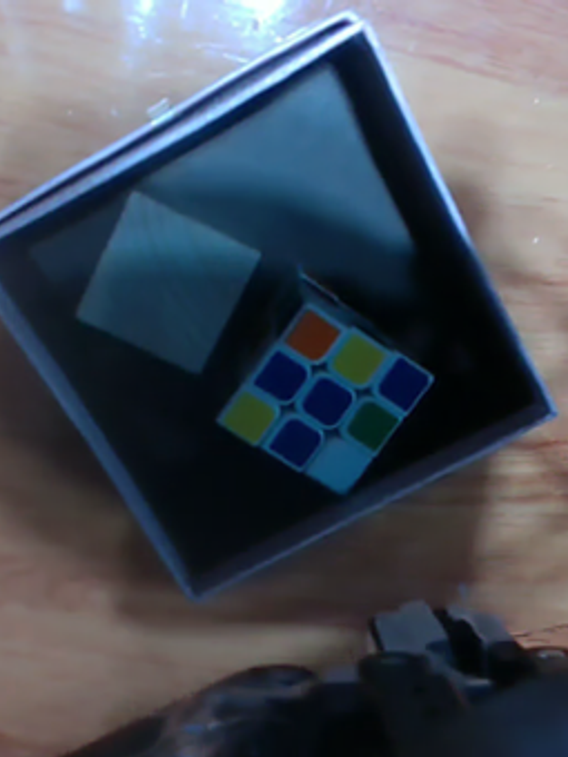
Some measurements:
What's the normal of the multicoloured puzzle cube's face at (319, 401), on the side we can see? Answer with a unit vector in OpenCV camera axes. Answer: (0.09, 0.28, -0.96)
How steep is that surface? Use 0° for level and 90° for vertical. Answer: 0 degrees
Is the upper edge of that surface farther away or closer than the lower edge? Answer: Closer
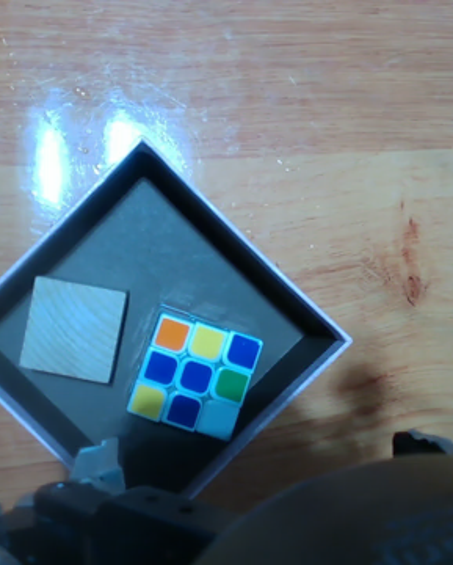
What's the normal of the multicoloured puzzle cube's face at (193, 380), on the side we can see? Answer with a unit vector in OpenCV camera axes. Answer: (0.13, 0.02, -0.99)
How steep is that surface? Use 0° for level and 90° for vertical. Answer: 0 degrees
